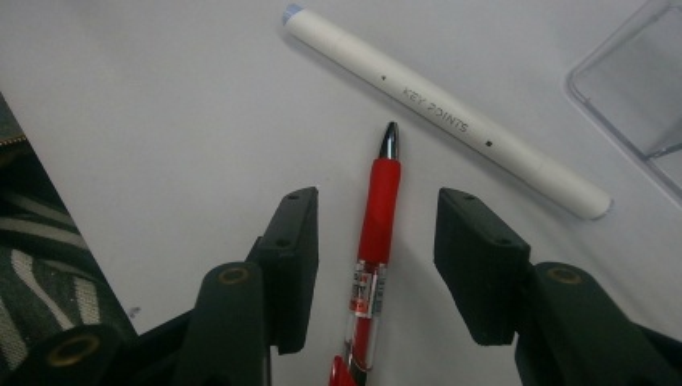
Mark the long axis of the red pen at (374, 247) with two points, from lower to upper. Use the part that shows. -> (353, 384) and (393, 122)
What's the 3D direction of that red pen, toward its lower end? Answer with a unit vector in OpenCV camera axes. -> (-0.17, 0.97, -0.15)
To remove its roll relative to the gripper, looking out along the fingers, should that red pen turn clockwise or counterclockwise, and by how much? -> turn it counterclockwise by 10°
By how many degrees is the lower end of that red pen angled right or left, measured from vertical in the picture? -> left by 9°
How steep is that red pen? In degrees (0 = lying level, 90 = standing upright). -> 1°
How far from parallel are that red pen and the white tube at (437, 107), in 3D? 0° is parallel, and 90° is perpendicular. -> 64°
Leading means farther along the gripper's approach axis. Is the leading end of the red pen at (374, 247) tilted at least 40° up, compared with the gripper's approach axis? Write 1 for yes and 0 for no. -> 1
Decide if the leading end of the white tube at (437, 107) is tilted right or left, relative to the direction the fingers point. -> left
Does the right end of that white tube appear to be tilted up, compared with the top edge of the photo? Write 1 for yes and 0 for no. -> 0
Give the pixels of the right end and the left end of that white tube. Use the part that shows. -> (606, 212) and (284, 14)
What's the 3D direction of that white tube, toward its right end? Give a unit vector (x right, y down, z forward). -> (0.81, 0.57, -0.16)
